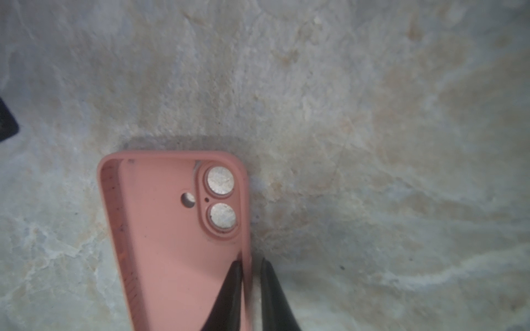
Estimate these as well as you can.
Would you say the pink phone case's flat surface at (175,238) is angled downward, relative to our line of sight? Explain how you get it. Normal (right, down, forward): x=-0.10, y=0.24, z=-0.96
Result: yes
